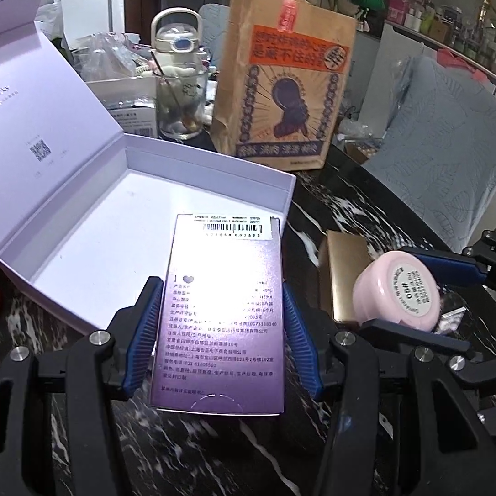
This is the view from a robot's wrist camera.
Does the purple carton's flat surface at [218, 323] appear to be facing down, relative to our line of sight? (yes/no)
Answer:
no
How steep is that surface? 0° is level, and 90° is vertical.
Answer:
9 degrees
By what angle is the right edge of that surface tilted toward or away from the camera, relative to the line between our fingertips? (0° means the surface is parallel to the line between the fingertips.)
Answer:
toward the camera by 2 degrees
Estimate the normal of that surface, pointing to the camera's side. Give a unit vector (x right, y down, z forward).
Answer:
[0.07, -0.49, -0.87]
